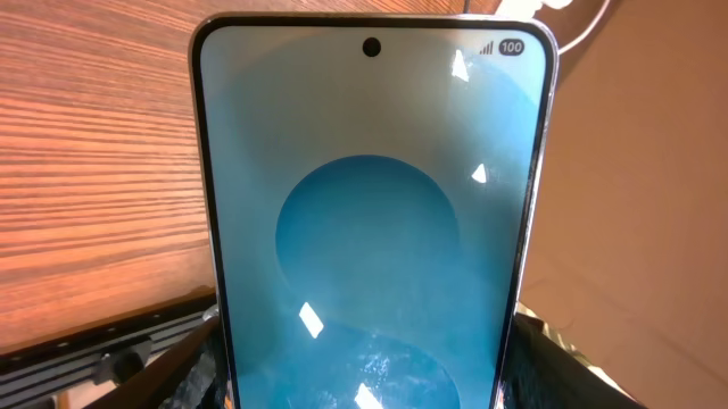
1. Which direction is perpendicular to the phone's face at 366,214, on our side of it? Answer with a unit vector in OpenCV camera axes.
x=-0.01, y=0.27, z=-0.96
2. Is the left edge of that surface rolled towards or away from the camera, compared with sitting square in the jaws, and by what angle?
0°
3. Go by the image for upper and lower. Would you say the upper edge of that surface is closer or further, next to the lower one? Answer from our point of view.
closer
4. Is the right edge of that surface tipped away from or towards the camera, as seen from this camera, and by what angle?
0°
